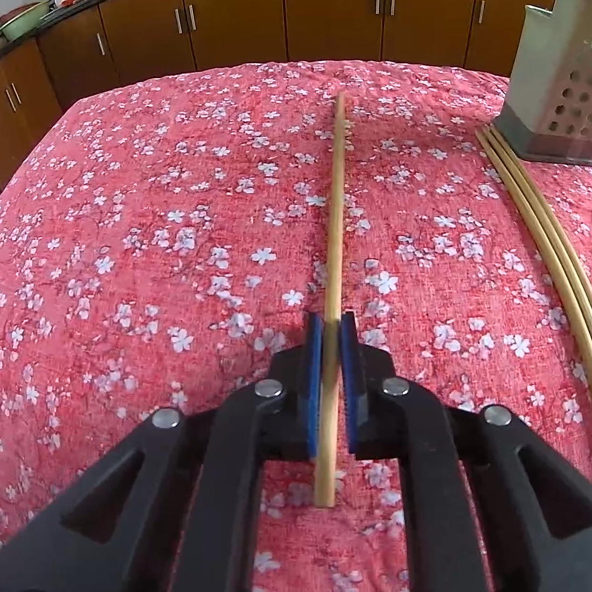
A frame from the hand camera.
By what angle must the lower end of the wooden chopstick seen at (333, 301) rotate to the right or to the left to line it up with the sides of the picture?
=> Turn it 2 degrees right.
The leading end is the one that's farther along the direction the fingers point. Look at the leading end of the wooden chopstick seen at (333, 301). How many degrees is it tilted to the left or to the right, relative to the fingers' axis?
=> 3 degrees right.
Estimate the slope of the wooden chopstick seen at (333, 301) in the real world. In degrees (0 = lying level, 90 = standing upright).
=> 1 degree.
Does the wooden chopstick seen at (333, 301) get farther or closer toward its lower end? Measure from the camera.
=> Closer.
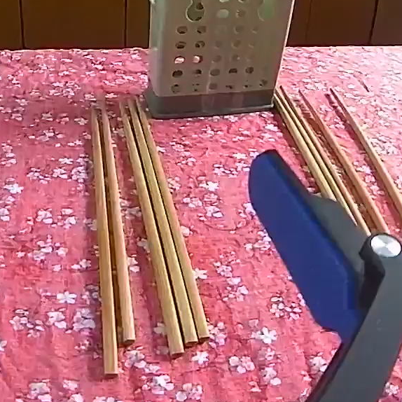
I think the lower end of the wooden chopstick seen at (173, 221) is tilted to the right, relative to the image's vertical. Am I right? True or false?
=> True.
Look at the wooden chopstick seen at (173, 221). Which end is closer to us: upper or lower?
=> Lower.
